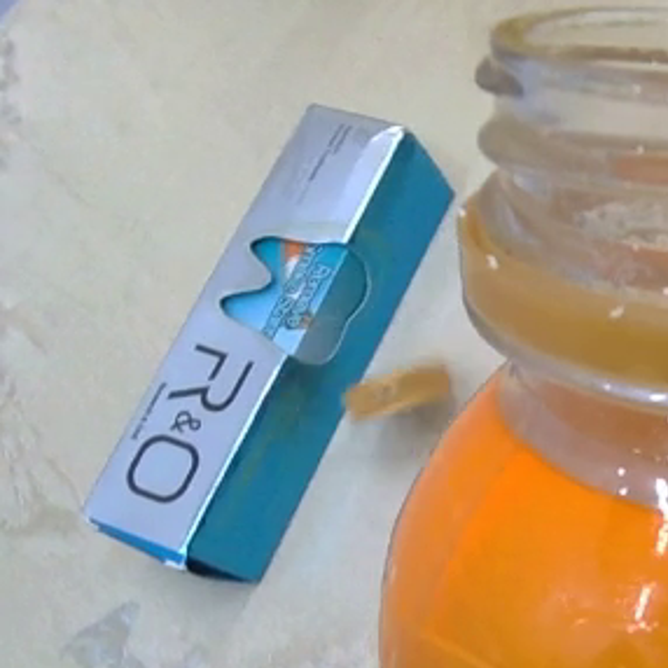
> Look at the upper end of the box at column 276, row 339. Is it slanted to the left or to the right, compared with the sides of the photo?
Right.
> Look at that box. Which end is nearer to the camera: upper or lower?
Lower.
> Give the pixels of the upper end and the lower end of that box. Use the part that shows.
column 393, row 121 and column 159, row 560
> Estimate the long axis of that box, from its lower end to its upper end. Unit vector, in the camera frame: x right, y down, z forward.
(0.45, -0.86, 0.23)
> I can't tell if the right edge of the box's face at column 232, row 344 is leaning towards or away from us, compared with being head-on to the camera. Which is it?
Towards.
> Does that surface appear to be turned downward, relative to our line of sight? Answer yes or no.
No.
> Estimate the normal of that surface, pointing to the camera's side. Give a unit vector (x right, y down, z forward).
(-0.47, -0.45, -0.76)
